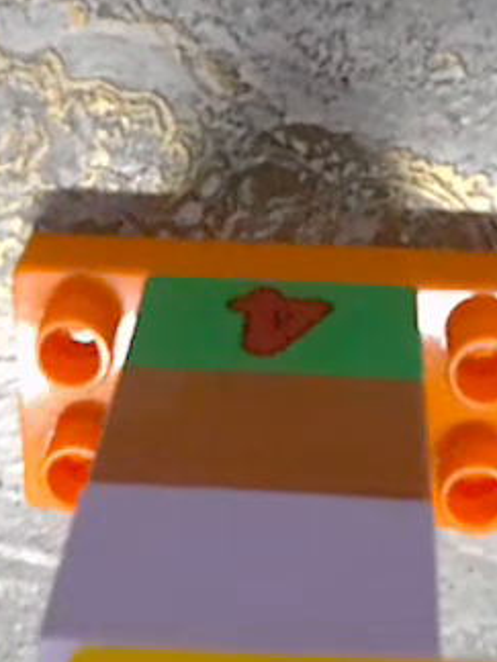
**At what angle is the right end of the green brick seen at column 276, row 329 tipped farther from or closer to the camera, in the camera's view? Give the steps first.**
Ends: right column 423, row 337; left column 129, row 321
Axis, left to right (right, down, forward): [0.99, 0.05, -0.10]
Result: 5 degrees closer

